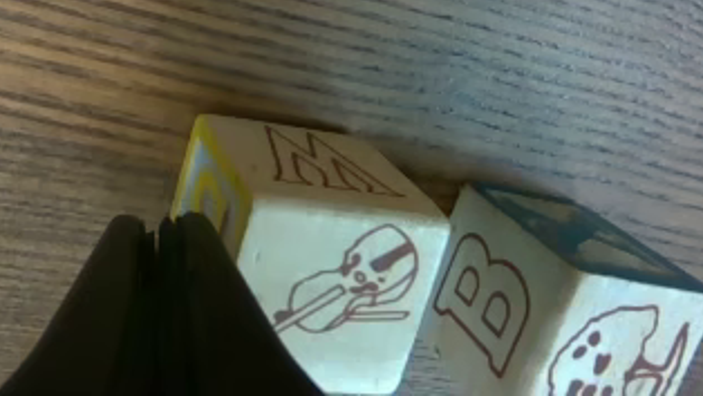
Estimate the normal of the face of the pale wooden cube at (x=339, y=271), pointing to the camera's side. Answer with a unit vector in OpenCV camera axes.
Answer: (0.37, 0.42, -0.83)
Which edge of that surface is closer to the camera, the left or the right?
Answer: left
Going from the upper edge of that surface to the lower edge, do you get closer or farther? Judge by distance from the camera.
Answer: farther
